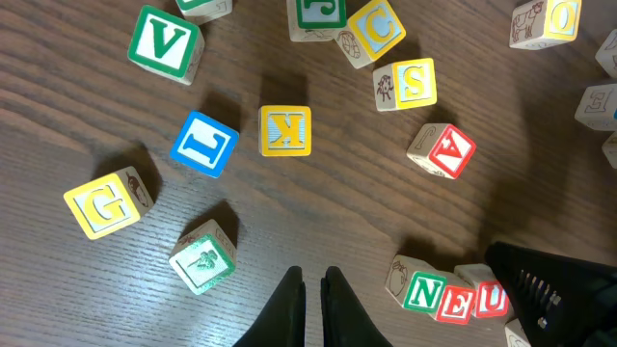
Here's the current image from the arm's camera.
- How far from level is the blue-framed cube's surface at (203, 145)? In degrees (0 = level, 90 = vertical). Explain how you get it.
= Normal (right, down, forward): x=0.22, y=0.13, z=-0.97
Up: x=0.21, y=0.15, z=-0.97
Result: 1 deg
